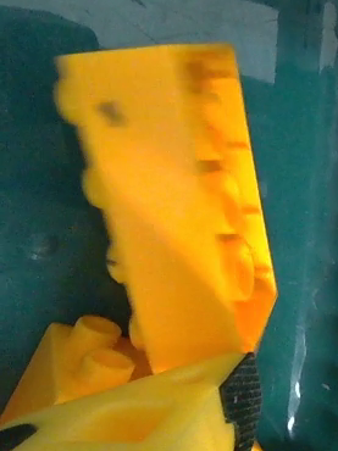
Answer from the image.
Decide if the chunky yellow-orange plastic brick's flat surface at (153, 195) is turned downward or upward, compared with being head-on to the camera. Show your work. Normal (right, down, forward): (-0.03, 0.24, -0.97)
Result: down
